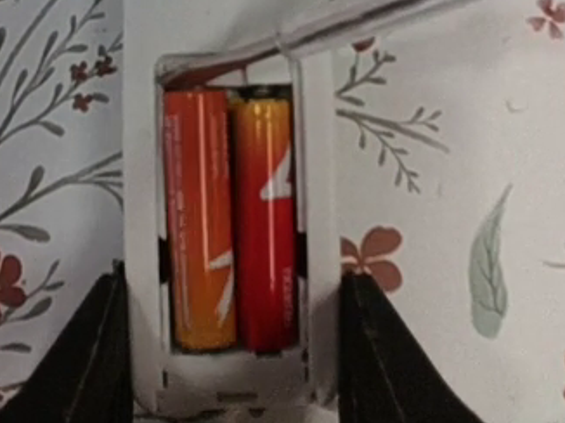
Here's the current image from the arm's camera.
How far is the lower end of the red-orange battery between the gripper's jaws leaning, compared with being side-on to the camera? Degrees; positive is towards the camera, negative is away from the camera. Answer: -8
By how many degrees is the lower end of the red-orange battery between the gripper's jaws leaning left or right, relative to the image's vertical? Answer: 0°.
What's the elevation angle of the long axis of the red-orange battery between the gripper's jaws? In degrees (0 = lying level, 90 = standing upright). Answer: 2°.
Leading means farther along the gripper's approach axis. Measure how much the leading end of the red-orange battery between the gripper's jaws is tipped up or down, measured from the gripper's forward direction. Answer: 50° up.
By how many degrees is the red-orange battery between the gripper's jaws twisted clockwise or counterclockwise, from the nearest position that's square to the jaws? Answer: 0°.
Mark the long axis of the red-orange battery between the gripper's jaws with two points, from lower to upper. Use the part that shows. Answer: (266, 351) and (264, 99)
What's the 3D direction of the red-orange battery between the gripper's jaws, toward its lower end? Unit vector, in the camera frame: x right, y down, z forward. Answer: (0.01, 0.99, 0.11)
